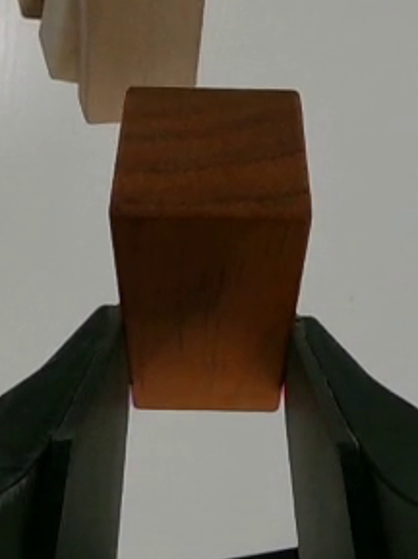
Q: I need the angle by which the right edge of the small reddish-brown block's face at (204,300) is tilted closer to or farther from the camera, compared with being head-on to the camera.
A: 3° closer to the camera
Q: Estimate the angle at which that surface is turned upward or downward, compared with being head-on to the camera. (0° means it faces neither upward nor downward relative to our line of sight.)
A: 52° downward
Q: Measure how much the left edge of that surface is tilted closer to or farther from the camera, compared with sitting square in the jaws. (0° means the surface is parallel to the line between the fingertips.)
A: 2° farther from the camera
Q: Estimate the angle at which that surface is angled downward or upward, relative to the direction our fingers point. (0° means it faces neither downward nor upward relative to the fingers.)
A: 3° upward
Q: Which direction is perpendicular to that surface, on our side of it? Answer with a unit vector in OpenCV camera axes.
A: x=-0.03, y=0.77, z=-0.64
